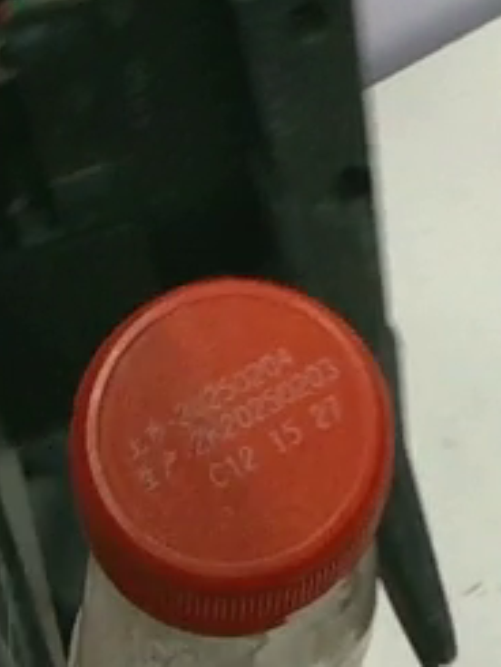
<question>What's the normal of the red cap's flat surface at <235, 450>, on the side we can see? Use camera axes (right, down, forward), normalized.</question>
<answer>(0.00, -0.37, -0.93)</answer>
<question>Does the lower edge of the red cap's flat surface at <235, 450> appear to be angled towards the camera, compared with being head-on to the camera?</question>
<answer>Yep</answer>
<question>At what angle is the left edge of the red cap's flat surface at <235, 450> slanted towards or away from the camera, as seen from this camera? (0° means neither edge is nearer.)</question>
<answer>Away by 1°</answer>
